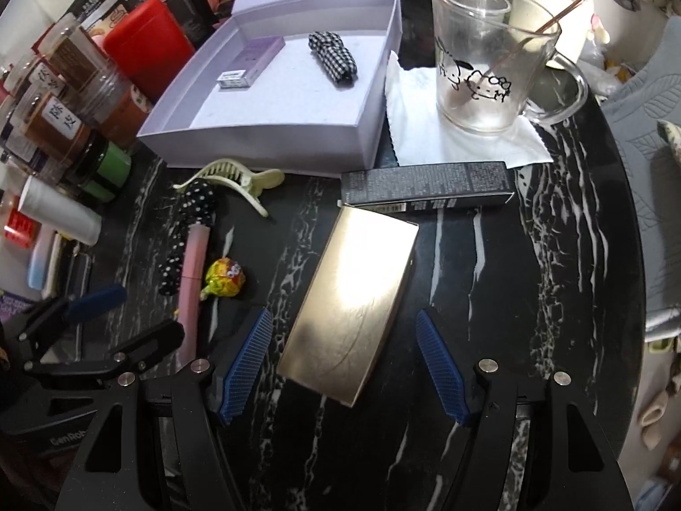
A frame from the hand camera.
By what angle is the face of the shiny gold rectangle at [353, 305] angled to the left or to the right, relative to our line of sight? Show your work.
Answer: Normal (right, down, forward): [-0.20, -0.26, -0.94]
Result: 9 degrees left
